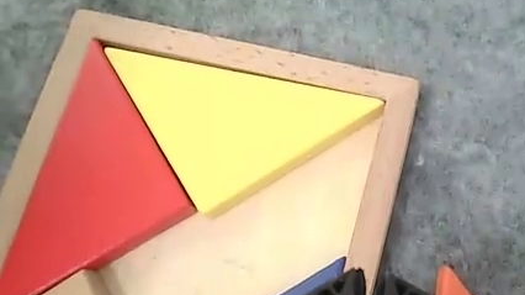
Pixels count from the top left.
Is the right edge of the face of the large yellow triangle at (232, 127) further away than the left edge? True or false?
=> false
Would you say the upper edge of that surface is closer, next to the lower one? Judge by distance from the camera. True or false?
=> false
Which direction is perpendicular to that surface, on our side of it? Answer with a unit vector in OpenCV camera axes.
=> [-0.20, -0.30, -0.93]
